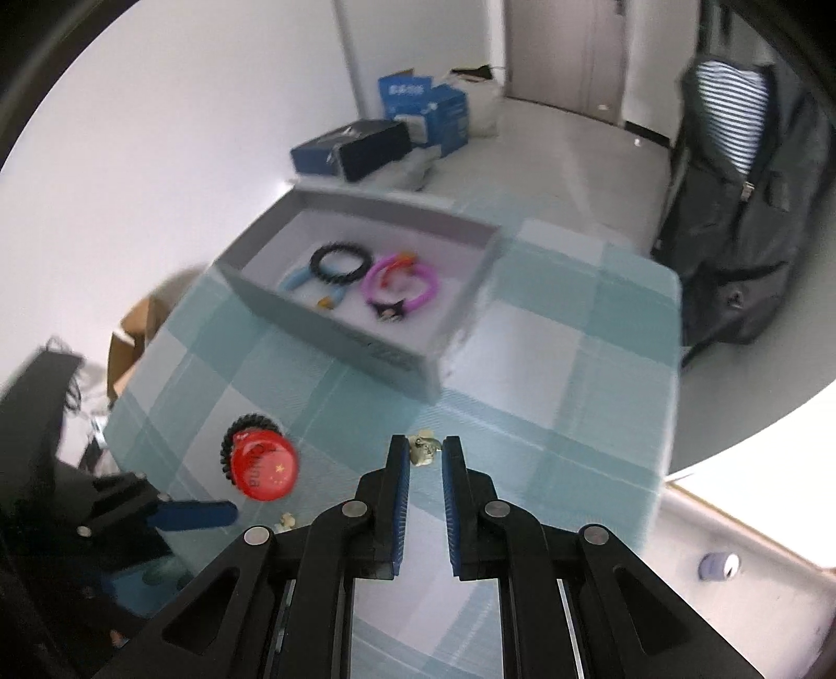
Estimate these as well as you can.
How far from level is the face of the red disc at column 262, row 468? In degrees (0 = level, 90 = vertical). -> 47 deg
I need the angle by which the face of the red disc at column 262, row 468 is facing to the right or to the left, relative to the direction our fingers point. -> right by 37 deg
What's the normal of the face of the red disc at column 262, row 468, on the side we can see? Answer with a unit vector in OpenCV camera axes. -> x=0.55, y=-0.13, z=-0.82
